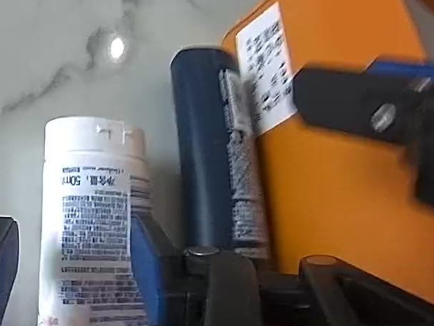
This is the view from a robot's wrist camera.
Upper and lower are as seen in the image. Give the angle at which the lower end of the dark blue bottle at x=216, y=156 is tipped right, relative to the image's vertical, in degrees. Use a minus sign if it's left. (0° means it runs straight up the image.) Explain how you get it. Ends: lower x=227, y=268; upper x=201, y=45
Result: 7
